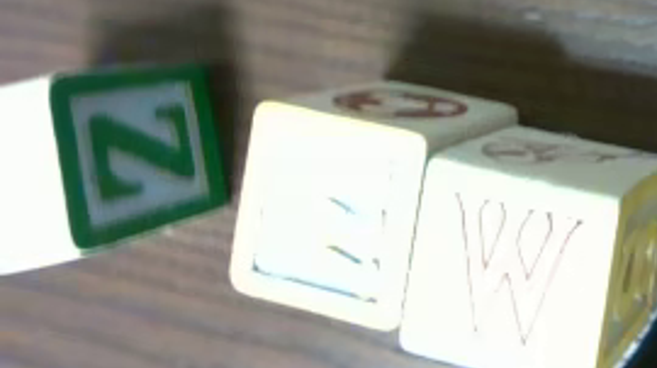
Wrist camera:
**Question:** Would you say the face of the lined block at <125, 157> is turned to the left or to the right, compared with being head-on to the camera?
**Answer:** right

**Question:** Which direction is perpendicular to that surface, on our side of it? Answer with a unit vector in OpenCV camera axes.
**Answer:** x=0.76, y=-0.13, z=-0.63

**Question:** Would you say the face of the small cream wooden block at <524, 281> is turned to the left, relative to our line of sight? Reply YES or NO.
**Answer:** YES

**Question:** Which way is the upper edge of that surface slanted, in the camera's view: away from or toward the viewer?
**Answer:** toward

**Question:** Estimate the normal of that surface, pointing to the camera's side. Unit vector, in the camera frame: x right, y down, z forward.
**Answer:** x=-0.61, y=0.18, z=-0.77

